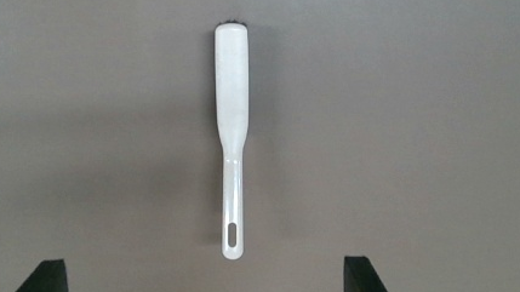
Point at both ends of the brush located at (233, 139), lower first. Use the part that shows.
(232, 259) and (233, 23)
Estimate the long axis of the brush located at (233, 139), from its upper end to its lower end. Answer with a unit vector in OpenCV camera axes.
[-0.01, 0.97, 0.24]
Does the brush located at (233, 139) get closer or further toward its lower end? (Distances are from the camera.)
further
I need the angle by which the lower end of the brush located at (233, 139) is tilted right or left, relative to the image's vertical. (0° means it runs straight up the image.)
0 deg
